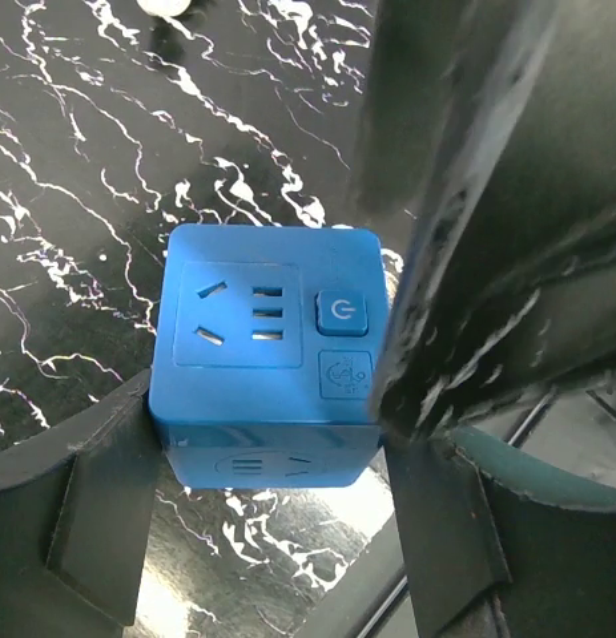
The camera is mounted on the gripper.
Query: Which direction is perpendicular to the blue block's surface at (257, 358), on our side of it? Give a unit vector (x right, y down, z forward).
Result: x=0.09, y=-0.52, z=-0.85
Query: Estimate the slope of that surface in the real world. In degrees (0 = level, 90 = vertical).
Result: 17 deg
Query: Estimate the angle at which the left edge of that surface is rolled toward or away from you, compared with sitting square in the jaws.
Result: 3 deg toward
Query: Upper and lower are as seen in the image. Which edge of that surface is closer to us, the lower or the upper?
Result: lower
